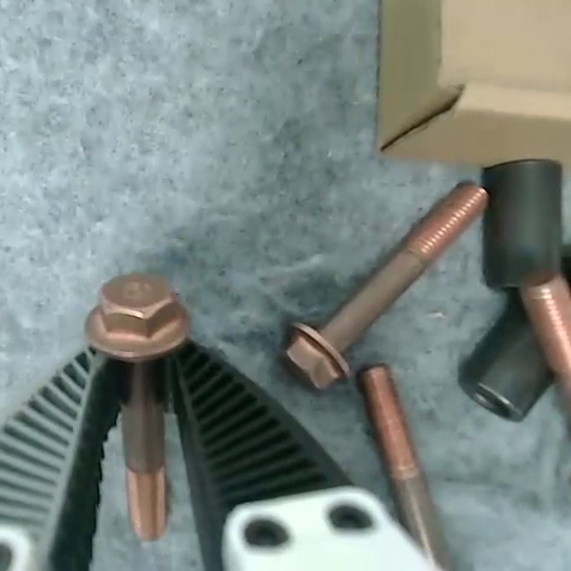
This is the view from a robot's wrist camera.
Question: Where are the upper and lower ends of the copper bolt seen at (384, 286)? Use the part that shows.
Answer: (481, 187) and (297, 375)

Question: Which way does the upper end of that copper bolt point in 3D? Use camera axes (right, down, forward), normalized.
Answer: [0.67, -0.66, 0.35]

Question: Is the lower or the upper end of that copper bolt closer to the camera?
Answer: Lower.

